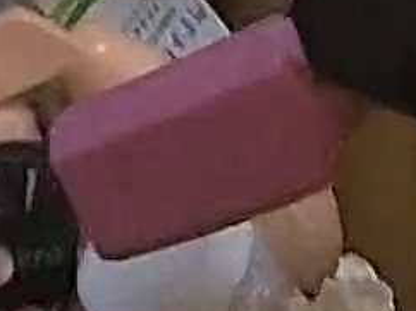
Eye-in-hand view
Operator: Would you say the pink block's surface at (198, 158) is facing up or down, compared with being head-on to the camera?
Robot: down
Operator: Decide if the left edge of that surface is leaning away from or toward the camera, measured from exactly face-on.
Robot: away
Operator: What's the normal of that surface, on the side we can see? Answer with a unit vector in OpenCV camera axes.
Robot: [-0.22, 0.49, -0.85]
